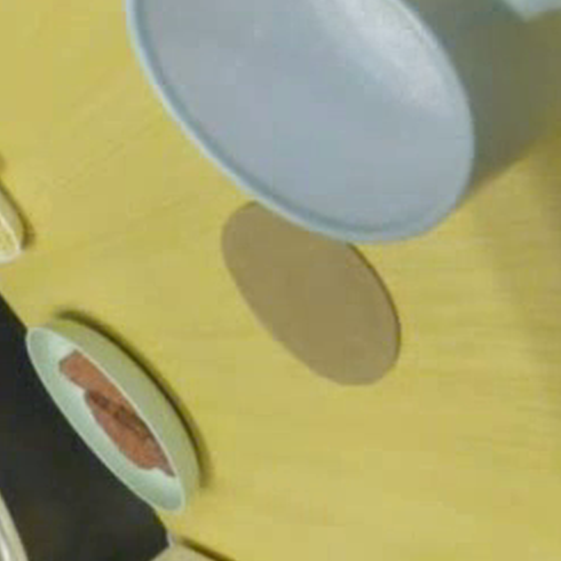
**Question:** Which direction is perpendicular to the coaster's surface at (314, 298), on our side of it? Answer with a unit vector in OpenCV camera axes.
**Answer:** (-0.64, 0.51, -0.57)

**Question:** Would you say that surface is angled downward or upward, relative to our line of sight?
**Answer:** downward

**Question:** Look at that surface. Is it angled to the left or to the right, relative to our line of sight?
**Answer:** to the left

